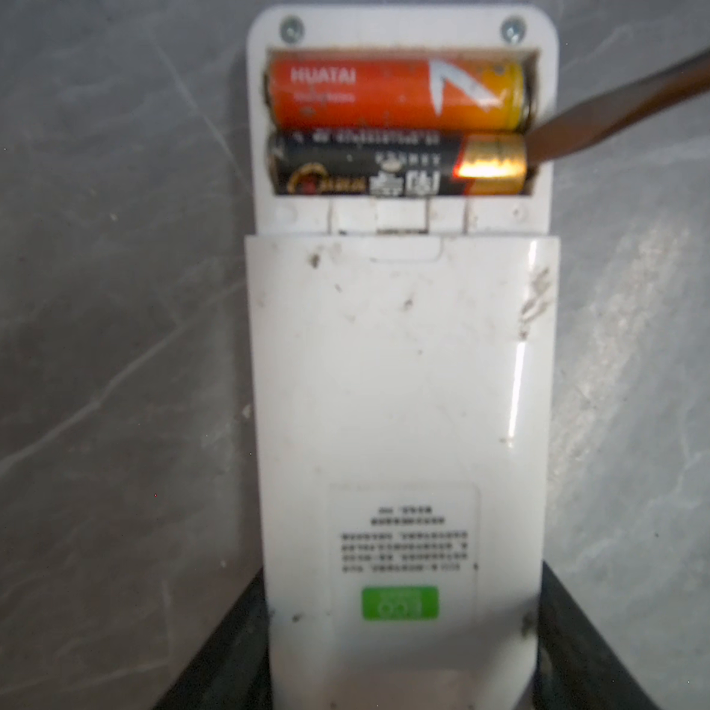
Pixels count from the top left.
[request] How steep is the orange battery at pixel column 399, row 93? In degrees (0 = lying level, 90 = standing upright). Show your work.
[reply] Ends: right column 531, row 95; left column 266, row 92
Axis, left to right (right, down, forward): [1.00, -0.01, -0.08]
Up: [-0.13, 0.17, -0.98]
Result: 3°.
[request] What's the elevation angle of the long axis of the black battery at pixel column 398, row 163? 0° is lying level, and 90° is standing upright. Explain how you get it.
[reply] Ends: left column 268, row 162; right column 527, row 165
Axis, right to left (right, down, forward): [-0.99, -0.01, 0.12]
Up: [-0.13, 0.17, -0.98]
Result: 1°.
